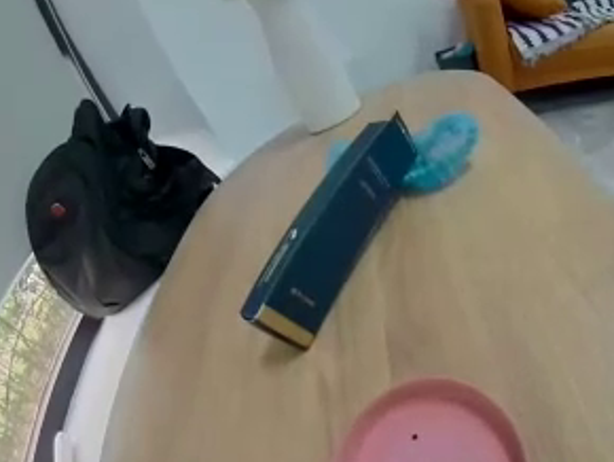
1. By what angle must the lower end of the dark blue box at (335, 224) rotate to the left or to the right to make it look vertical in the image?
Turn it right by 33°
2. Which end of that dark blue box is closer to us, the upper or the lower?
Lower
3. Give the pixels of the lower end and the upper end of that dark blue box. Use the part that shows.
(273, 335) and (408, 123)
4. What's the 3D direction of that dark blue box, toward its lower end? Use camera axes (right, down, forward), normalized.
x=-0.50, y=0.78, z=-0.37
